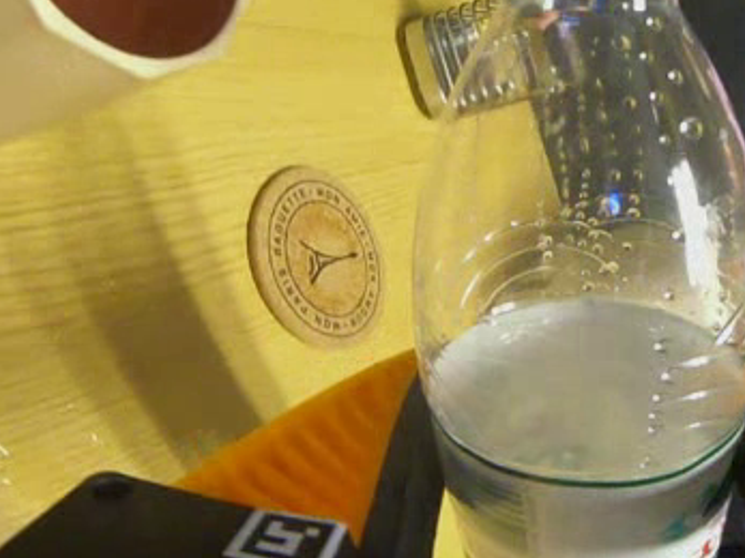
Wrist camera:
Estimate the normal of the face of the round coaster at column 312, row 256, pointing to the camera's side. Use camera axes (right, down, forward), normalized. [0.78, -0.23, -0.58]
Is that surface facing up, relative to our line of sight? yes
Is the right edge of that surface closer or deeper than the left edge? deeper
